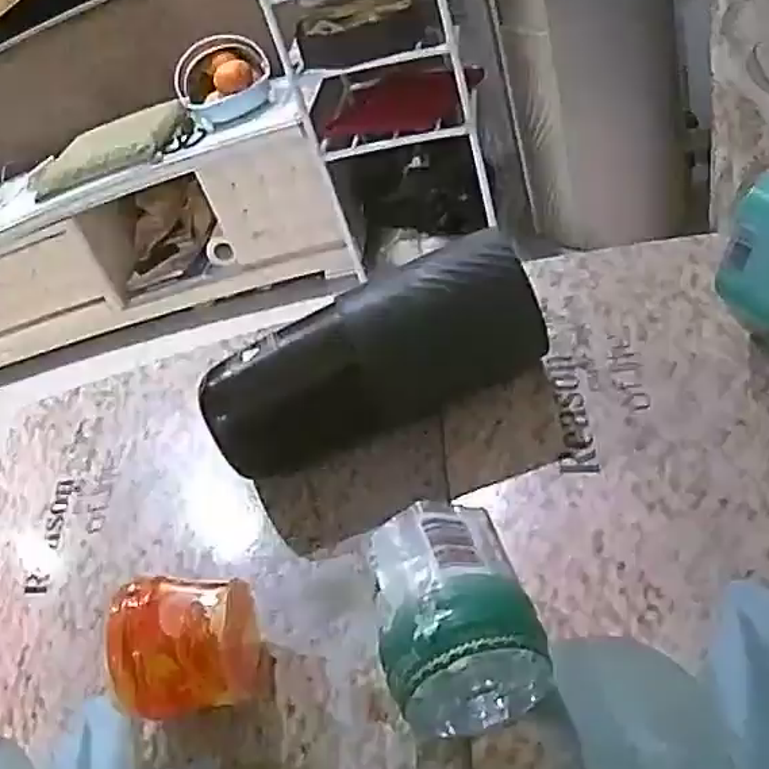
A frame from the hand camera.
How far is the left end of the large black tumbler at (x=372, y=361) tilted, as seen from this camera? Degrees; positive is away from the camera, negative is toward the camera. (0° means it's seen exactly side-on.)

2

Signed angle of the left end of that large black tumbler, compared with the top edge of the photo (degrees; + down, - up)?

27

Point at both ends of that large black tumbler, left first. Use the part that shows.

(x=217, y=444) and (x=531, y=284)

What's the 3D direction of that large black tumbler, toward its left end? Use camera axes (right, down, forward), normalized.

(-0.89, 0.45, 0.04)

